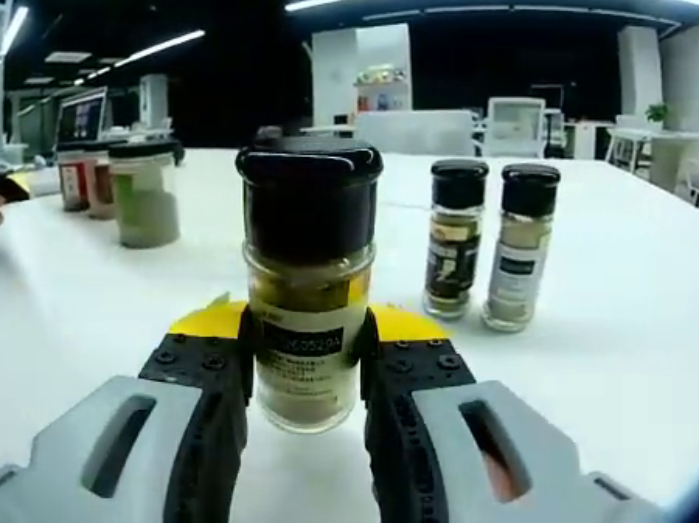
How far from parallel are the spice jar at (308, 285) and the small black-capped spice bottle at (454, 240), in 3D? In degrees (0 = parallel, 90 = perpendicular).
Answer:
3 degrees
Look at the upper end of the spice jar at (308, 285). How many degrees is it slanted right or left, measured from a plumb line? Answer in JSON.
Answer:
{"direction": "right", "degrees": 4}
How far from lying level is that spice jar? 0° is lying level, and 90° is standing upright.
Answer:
85 degrees
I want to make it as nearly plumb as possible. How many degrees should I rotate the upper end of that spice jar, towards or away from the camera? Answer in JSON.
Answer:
{"turn": "away", "degrees": 2}
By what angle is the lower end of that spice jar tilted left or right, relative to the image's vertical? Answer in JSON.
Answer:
{"direction": "left", "degrees": 2}
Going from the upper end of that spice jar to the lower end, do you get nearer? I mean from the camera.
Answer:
no
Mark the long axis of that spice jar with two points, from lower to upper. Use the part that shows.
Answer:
(302, 431) and (313, 136)
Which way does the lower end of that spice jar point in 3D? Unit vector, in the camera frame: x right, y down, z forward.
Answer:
(-0.07, 0.89, 0.46)
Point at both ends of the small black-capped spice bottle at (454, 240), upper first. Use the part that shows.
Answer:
(460, 160) and (441, 318)
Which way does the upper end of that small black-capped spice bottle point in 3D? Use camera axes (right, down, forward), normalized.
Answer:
(0.01, -0.90, -0.44)
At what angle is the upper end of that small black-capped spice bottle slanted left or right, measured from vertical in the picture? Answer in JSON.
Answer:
{"direction": "right", "degrees": 7}
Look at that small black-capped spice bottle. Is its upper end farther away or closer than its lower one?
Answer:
closer
